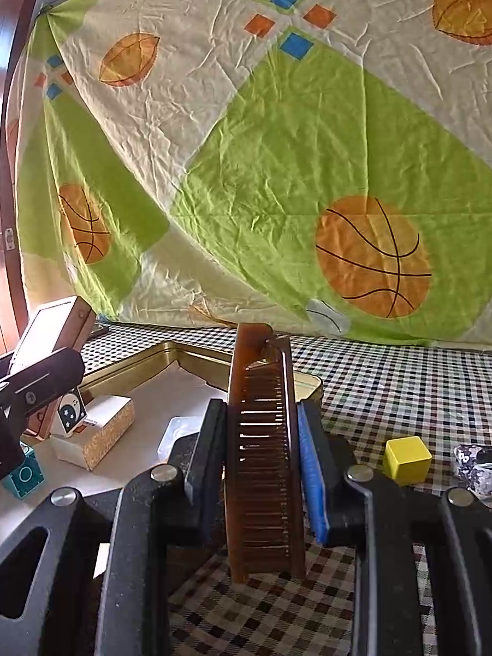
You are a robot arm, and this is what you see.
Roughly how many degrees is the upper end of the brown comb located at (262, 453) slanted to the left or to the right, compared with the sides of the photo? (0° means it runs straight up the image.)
0 degrees
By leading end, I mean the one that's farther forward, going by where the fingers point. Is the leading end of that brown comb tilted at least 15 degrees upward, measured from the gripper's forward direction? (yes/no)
yes
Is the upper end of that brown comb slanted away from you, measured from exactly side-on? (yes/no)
yes
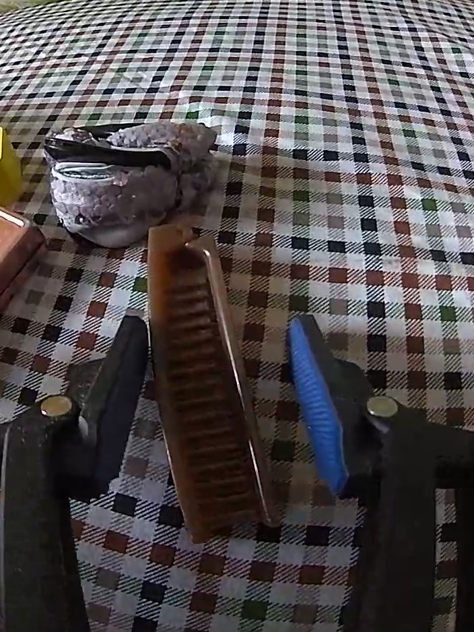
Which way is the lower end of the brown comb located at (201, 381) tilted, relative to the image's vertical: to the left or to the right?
right
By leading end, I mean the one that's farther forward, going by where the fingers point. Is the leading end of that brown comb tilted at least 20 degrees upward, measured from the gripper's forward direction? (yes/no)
yes
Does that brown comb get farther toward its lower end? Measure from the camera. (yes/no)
no
